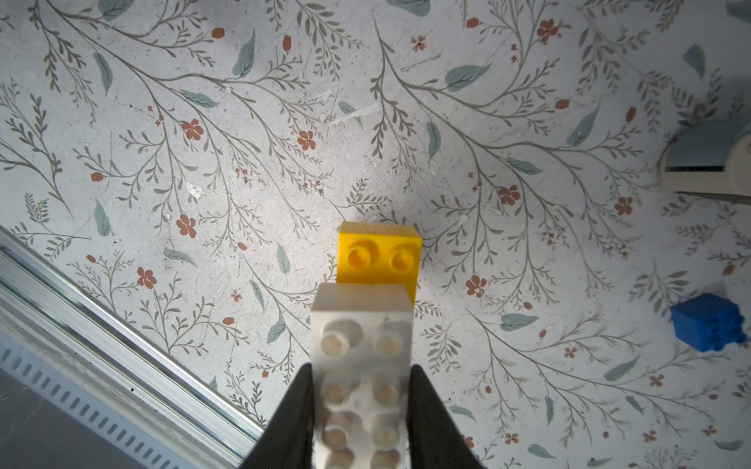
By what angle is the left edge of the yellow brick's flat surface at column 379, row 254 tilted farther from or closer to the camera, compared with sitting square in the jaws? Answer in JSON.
{"direction": "farther", "degrees": 4}
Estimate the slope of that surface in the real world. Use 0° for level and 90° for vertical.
6 degrees.
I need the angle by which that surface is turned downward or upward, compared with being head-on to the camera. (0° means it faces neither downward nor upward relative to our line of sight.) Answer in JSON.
{"direction": "down", "degrees": 15}
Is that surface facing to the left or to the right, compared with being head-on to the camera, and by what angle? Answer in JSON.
{"direction": "left", "degrees": 1}
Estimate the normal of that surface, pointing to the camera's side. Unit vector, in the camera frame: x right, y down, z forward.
[-0.03, 0.19, -0.98]
